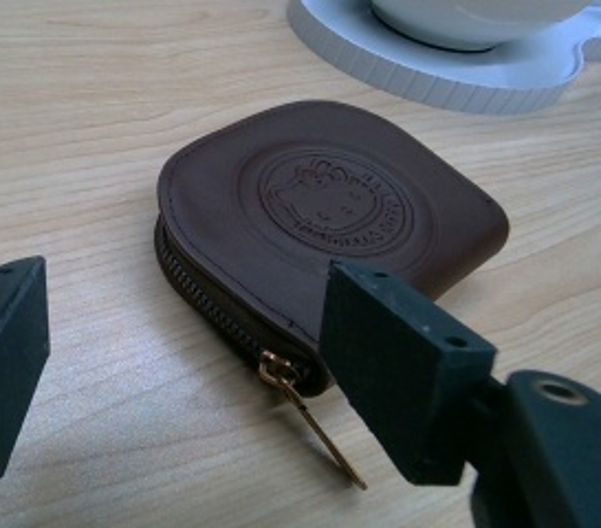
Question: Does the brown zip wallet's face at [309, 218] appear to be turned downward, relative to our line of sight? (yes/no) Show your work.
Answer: Normal (right, down, forward): (0.34, -0.59, -0.74)
Result: No

